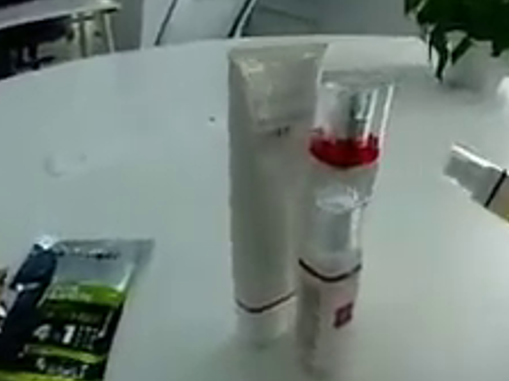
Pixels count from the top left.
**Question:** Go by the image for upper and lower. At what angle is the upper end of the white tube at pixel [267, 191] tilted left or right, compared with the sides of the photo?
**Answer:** 3° right

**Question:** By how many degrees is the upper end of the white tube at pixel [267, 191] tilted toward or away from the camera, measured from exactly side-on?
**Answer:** 27° toward

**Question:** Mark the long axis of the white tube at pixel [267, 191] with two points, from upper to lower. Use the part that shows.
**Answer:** [280, 40] and [266, 343]

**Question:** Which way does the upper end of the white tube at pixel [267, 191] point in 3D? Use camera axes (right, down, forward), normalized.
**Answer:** [0.02, -0.91, -0.42]

